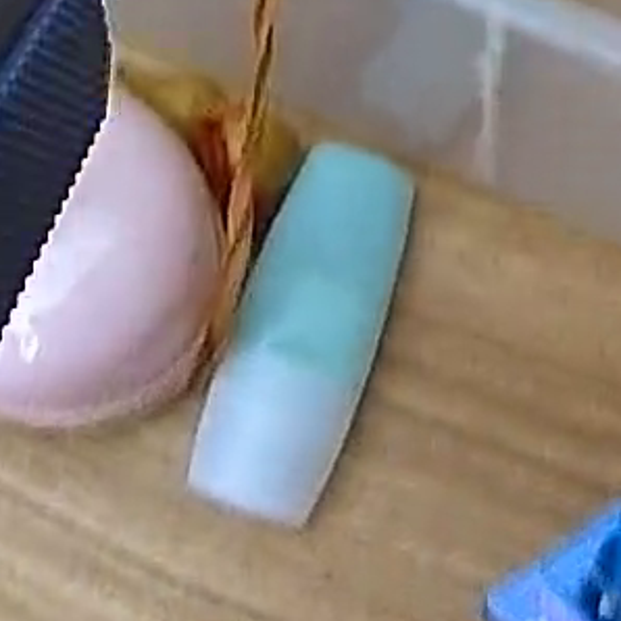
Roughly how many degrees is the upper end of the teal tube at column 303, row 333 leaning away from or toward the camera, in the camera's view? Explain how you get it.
Ends: upper column 363, row 150; lower column 244, row 515
Axis, lower to upper (right, down, forward): (0.30, -0.91, 0.30)
Result: Away from the camera by 17 deg.
